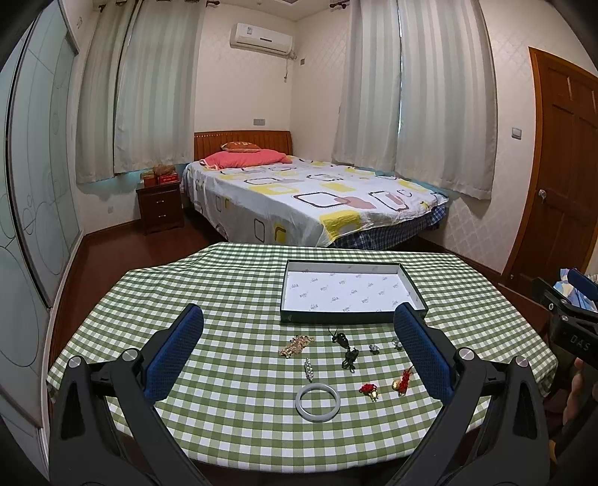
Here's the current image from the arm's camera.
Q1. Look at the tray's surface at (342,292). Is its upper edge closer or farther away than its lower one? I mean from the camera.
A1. Farther away

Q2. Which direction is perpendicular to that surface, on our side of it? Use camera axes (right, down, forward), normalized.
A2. x=0.04, y=-0.90, z=-0.44

